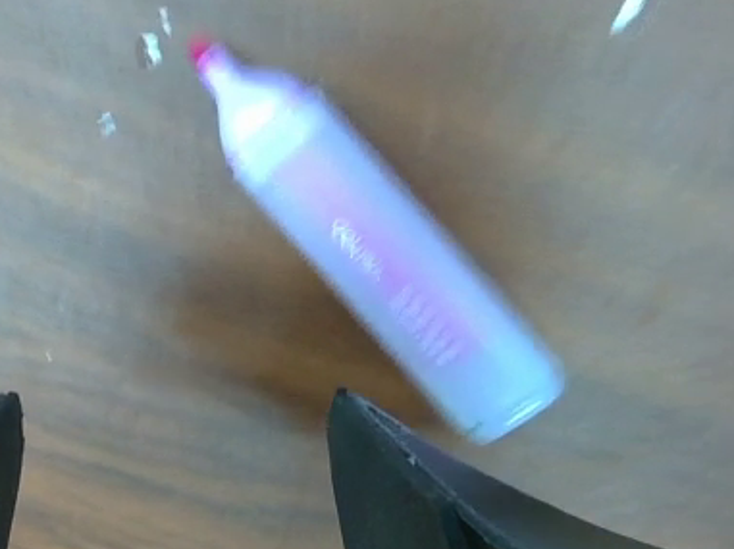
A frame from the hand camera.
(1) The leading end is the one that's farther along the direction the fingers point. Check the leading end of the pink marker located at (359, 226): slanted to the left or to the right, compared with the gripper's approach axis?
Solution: left
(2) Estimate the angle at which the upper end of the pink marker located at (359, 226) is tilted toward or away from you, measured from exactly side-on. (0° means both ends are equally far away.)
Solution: away by 4 degrees
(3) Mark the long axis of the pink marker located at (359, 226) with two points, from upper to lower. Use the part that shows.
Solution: (196, 40) and (528, 420)
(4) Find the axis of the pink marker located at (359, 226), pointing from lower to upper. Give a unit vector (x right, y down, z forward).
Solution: (-0.65, -0.76, 0.01)
